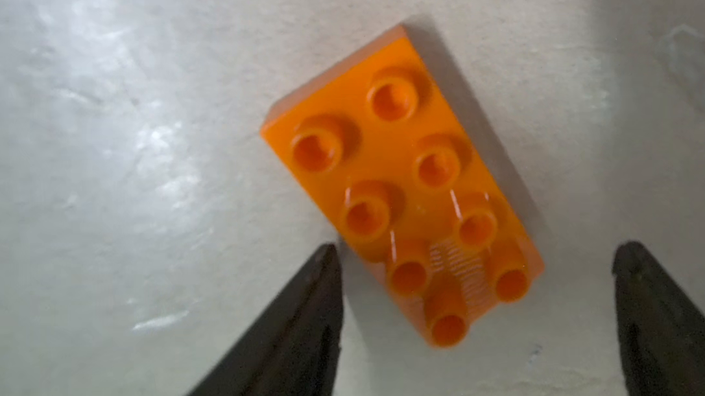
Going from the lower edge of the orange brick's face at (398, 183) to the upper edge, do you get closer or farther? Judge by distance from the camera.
closer

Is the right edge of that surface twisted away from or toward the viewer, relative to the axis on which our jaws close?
away from the viewer

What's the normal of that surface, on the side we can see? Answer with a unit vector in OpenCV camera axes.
[-0.02, 0.51, -0.86]

